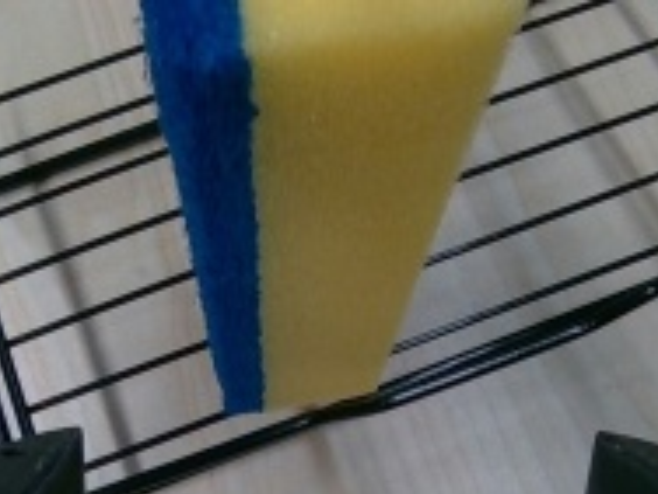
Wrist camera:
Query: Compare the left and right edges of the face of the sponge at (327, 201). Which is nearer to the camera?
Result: left
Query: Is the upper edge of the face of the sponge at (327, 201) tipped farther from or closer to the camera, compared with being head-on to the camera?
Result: closer
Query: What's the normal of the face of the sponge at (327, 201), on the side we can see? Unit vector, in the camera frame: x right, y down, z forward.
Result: (0.20, 0.85, -0.48)
